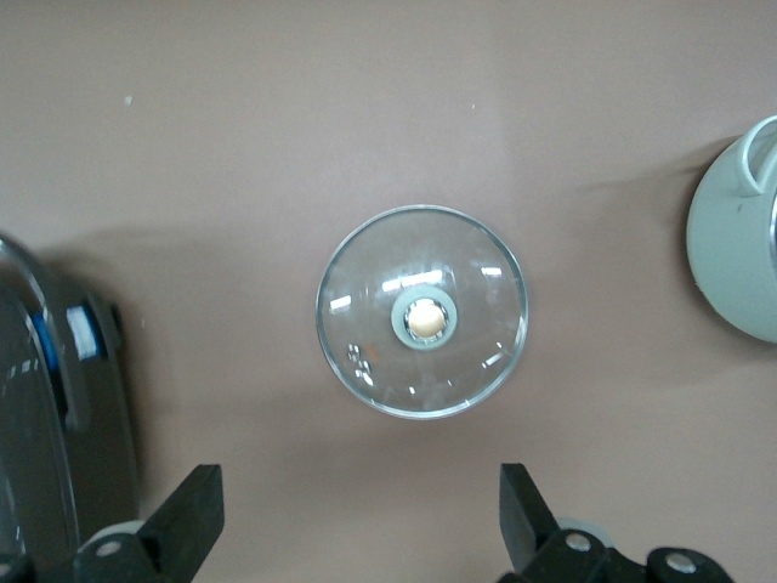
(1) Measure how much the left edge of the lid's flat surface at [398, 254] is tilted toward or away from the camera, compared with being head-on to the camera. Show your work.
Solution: Normal (right, down, forward): [0.01, 0.05, -1.00]
Result: 2 deg toward
